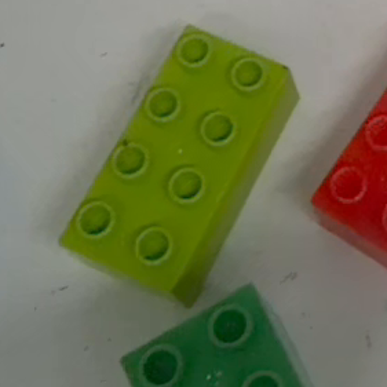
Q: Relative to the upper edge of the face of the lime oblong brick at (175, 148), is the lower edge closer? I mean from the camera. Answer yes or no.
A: yes
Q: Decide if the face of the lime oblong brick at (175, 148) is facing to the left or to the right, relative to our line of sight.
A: left
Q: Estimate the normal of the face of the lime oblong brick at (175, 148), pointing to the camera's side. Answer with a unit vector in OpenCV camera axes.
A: [-0.25, -0.32, -0.91]
